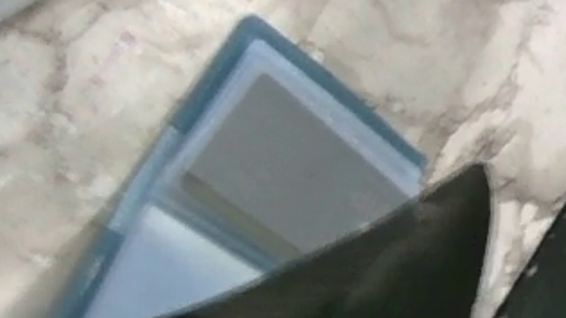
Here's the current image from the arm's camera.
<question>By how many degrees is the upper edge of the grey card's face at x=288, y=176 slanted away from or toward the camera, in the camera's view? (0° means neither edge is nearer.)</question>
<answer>11 degrees away.</answer>
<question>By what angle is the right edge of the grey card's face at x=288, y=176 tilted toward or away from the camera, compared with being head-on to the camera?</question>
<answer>34 degrees away.</answer>
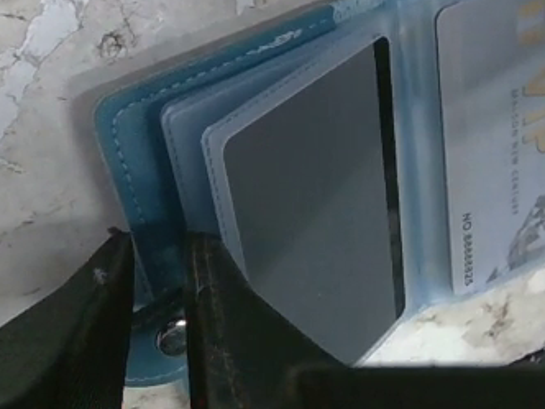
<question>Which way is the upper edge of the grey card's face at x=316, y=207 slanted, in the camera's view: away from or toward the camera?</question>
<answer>Toward.</answer>
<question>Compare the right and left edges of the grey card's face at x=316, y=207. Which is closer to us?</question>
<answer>Left.</answer>
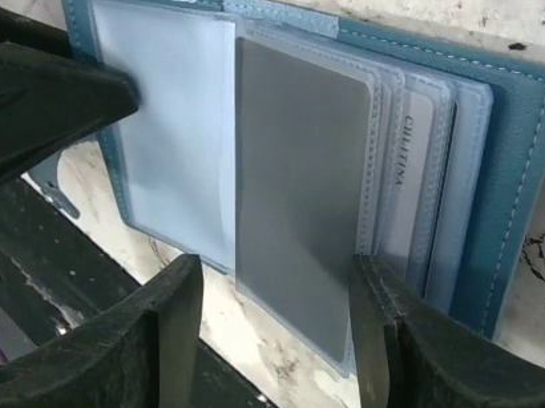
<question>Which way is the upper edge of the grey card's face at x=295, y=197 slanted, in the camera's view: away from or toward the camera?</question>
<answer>Toward.</answer>
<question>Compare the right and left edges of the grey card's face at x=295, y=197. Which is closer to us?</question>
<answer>Right.</answer>
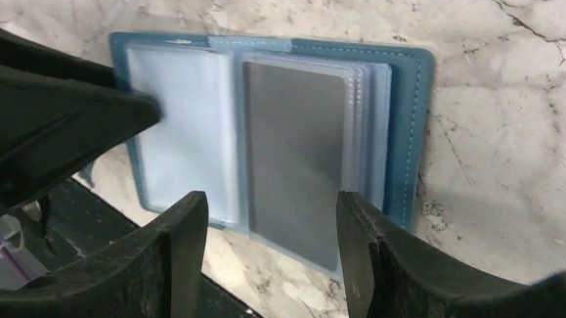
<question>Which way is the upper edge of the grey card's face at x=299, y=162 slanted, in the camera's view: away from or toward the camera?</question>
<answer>Toward.</answer>
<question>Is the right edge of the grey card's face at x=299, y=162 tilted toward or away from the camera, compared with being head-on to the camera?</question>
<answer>Toward.</answer>
